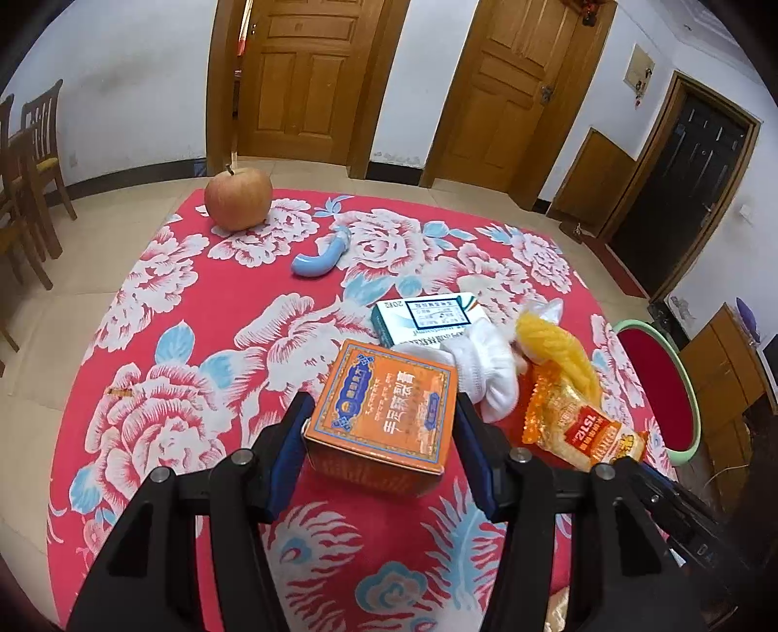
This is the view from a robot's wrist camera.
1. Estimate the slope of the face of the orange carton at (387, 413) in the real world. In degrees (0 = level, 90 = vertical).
6 degrees
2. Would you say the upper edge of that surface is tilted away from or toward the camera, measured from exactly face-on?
Away
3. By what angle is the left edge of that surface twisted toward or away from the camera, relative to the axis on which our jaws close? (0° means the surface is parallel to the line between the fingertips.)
7 degrees toward
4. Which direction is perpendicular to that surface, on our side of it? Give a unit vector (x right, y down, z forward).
x=0.15, y=-0.61, z=-0.78
